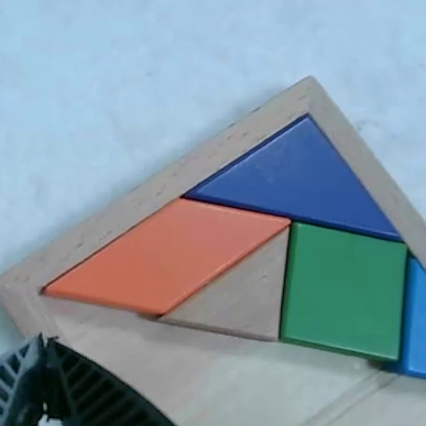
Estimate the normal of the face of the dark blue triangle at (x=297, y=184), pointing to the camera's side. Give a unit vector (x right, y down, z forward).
(0.32, -0.29, -0.90)

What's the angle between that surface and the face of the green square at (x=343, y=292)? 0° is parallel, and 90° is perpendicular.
0 deg

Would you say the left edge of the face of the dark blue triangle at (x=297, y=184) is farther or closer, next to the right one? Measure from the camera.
closer

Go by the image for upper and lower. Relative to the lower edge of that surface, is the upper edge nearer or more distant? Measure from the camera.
more distant

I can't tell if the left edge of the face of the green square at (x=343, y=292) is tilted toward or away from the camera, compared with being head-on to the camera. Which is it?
toward

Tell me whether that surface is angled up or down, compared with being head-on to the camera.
up

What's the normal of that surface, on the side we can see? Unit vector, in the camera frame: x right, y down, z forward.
(0.32, -0.28, -0.91)

